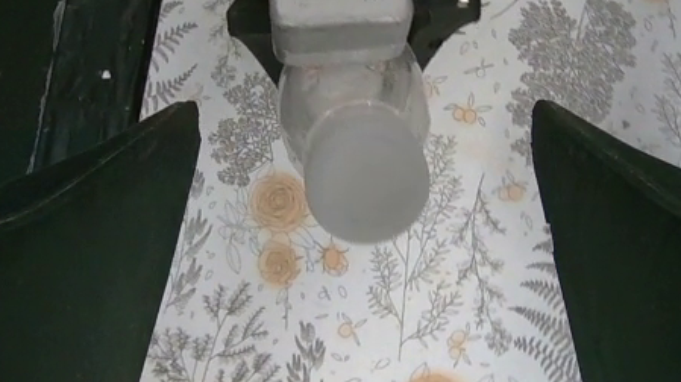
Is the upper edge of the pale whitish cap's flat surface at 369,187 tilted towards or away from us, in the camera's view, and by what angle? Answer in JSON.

{"direction": "towards", "degrees": 17}

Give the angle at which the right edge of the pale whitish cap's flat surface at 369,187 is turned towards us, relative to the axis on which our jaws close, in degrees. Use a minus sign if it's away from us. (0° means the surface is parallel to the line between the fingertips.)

-4

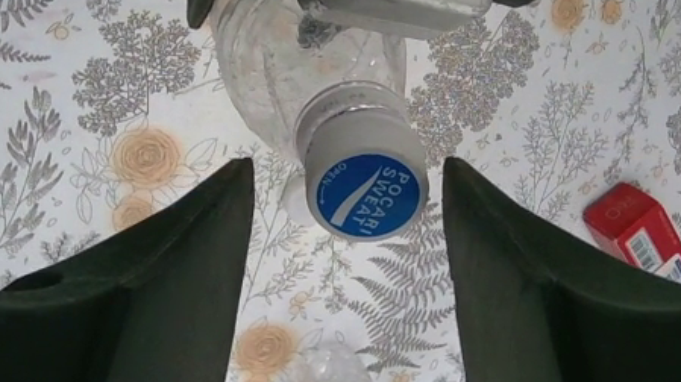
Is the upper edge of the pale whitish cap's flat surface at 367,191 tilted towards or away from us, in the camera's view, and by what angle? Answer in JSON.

{"direction": "towards", "degrees": 36}

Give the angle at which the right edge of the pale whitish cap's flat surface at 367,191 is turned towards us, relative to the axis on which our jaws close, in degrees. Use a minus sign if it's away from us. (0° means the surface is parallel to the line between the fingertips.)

-5

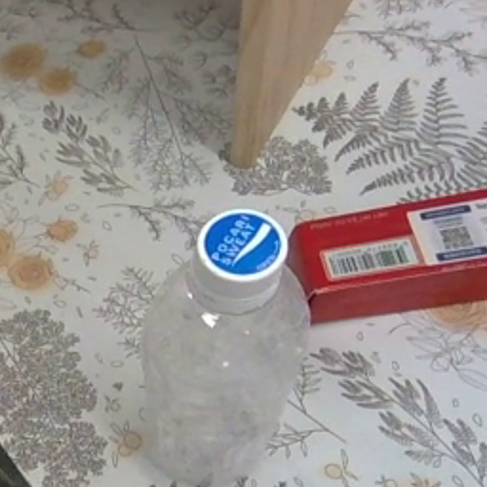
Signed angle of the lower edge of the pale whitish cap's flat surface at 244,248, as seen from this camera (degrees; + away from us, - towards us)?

-28

